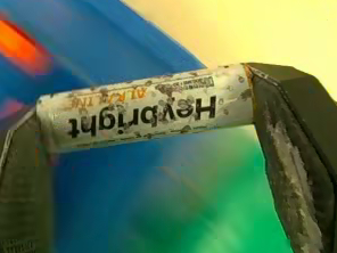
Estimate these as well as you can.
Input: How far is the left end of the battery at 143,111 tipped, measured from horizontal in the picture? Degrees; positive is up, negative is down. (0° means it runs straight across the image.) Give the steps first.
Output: Ends: left 39,130; right 251,90
Result: -11
